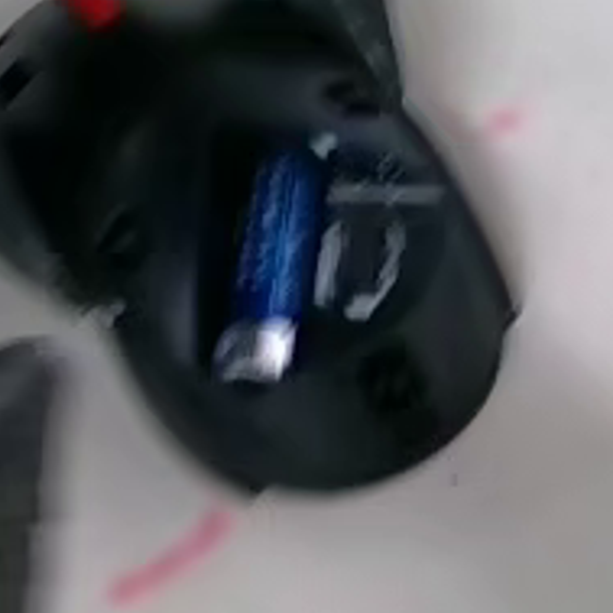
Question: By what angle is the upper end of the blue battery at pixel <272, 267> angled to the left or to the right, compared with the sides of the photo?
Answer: 10° right

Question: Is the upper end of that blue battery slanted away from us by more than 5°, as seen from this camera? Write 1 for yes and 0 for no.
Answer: 1

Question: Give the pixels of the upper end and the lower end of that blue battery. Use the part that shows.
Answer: <294, 148> and <250, 386>

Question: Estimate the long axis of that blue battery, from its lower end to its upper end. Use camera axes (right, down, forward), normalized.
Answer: [0.16, -0.93, 0.32]

